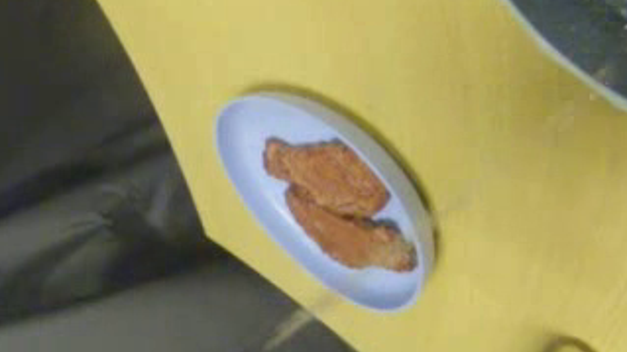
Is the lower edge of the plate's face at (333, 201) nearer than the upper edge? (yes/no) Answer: no
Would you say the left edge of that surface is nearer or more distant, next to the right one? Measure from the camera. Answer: more distant
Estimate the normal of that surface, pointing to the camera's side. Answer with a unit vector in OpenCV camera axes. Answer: x=-0.72, y=0.48, z=-0.50
